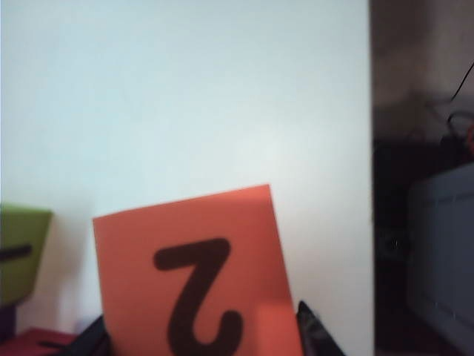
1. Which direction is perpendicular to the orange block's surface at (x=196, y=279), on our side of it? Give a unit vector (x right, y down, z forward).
(-0.04, -0.20, -0.98)
